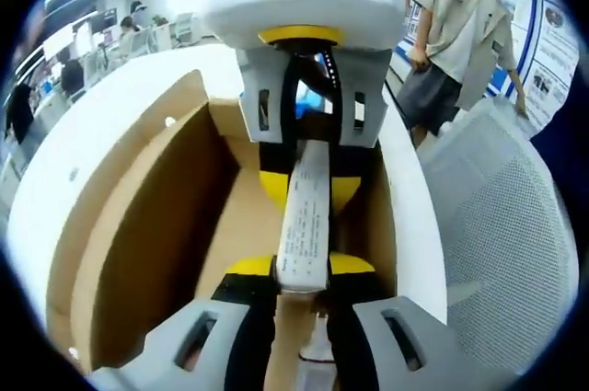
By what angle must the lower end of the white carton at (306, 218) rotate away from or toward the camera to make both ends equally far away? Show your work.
Ends: lower (296, 295); upper (315, 140)
Axis, upper to lower (right, down, forward): x=-0.14, y=0.87, z=-0.47
Result: turn it 26 deg away from the camera

